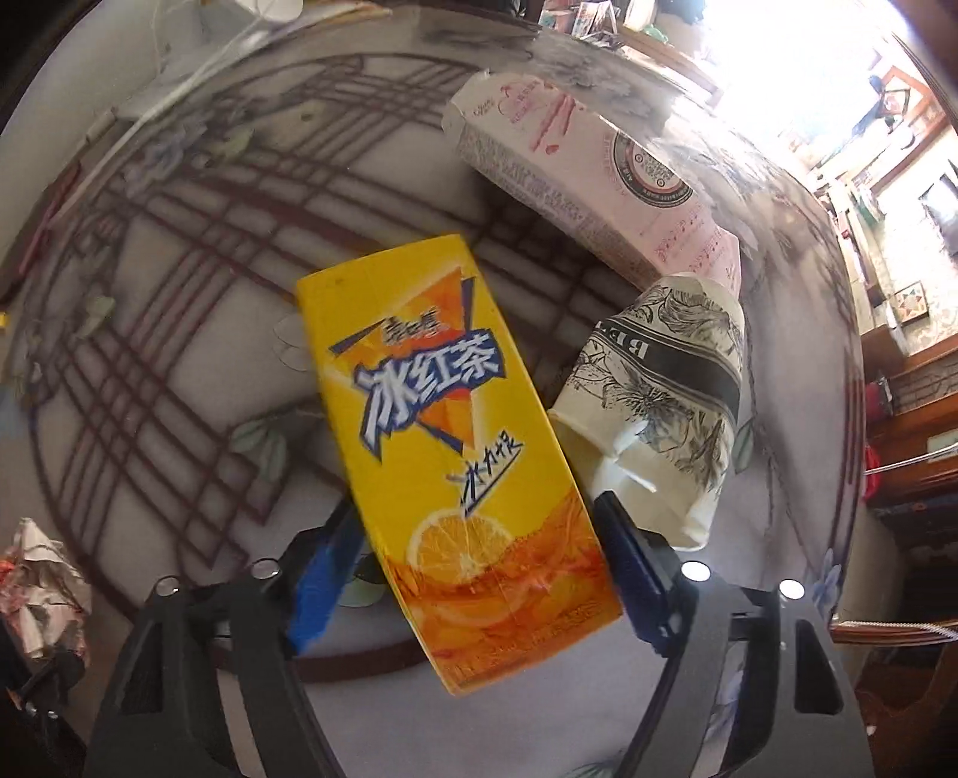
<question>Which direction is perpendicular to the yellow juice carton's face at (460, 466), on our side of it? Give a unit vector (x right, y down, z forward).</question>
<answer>[0.15, -0.28, -0.95]</answer>
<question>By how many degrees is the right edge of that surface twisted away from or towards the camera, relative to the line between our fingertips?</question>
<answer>away by 8°</answer>
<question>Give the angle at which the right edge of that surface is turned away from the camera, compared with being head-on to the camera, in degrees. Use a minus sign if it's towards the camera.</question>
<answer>6</answer>
